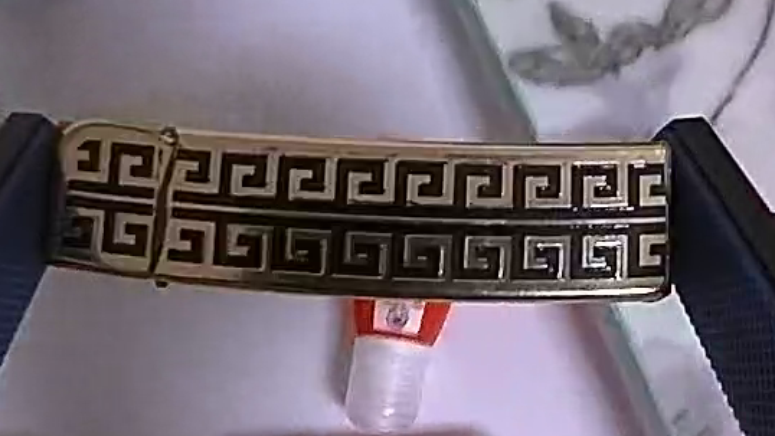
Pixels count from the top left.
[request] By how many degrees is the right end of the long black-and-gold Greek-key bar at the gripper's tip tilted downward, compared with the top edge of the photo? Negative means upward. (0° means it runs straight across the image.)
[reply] 2
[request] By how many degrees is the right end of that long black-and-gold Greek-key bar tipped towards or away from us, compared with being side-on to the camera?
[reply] 4 degrees towards us
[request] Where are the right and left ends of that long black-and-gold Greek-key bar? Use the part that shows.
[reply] <669, 218> and <54, 198>
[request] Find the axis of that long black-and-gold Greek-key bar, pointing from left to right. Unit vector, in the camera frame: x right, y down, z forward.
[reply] [1.00, 0.03, -0.03]
